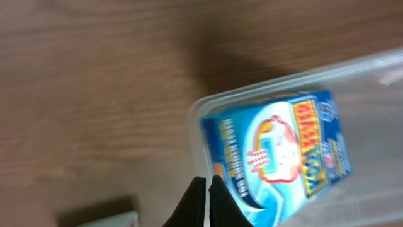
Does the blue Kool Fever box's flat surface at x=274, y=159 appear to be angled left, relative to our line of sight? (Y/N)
N
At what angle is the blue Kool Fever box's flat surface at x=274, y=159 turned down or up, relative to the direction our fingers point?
up by 36°
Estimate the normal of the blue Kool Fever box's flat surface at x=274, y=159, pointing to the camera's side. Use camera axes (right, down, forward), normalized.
(0.39, -0.16, -0.91)
